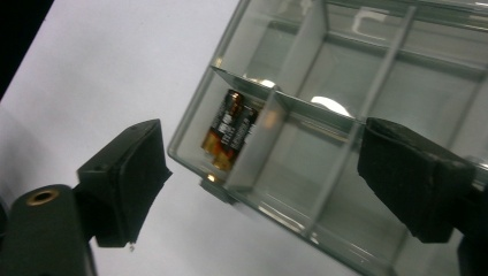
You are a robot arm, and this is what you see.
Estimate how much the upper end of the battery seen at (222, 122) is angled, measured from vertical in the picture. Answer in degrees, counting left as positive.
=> -29
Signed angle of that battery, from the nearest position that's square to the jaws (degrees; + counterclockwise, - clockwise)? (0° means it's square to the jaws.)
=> -29
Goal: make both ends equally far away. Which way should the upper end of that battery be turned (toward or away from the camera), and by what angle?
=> Turn it 3 degrees away from the camera
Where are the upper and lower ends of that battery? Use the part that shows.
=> (238, 93) and (206, 152)
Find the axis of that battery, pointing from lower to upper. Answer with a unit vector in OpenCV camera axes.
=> (0.49, -0.87, -0.07)
